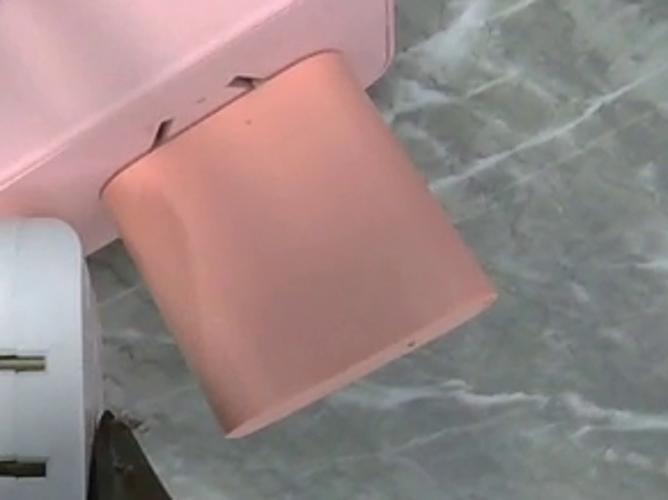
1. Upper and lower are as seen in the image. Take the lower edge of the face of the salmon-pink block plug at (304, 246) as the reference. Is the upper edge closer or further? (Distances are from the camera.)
further
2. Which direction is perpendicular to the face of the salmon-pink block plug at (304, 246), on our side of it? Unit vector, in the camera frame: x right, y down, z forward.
[-0.02, -0.23, -0.97]
